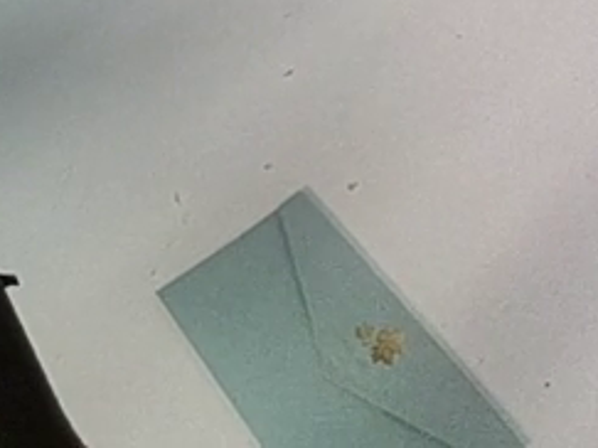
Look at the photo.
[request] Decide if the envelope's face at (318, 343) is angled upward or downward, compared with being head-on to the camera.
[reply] up
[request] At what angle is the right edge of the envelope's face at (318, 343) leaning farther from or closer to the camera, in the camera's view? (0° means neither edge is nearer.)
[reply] 0 degrees
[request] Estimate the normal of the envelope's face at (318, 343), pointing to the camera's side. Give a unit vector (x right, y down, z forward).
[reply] [-0.03, -0.42, -0.91]
